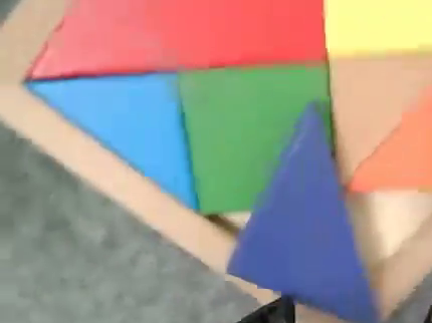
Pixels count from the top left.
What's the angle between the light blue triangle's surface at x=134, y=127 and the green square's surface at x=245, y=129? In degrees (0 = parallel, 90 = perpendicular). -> 2 degrees
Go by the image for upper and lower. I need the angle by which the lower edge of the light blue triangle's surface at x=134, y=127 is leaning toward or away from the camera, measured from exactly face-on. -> away from the camera by 7 degrees
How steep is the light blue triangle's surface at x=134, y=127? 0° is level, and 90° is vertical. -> 1 degree
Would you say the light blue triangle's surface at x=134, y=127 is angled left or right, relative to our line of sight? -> left
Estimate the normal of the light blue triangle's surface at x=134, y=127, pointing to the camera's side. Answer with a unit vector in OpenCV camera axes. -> x=-0.12, y=0.18, z=-0.98
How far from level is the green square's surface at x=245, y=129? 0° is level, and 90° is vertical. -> 1 degree
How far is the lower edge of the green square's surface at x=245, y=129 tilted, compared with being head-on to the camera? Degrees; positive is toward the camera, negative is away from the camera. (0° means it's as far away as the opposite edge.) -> -5
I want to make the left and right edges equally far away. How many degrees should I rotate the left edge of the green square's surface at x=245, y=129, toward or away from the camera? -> turn it toward the camera by 3 degrees
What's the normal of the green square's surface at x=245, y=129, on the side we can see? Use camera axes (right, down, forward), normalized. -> x=-0.10, y=0.16, z=-0.98
